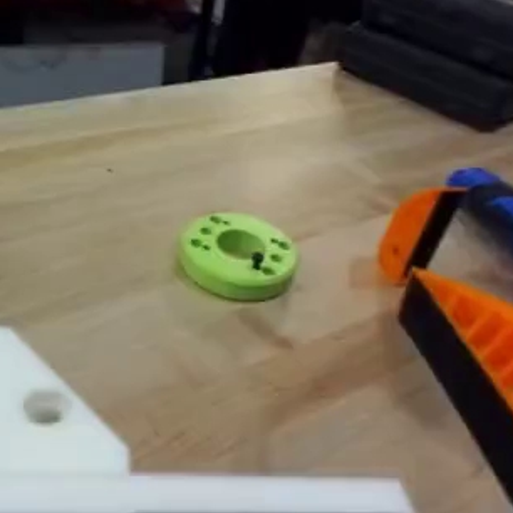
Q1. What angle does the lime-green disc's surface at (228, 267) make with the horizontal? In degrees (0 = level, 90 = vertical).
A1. 1°

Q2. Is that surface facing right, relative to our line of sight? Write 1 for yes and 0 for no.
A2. 1

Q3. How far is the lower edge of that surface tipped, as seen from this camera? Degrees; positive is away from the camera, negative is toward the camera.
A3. -52

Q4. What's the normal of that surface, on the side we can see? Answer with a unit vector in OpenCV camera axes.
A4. x=0.22, y=-0.78, z=-0.58

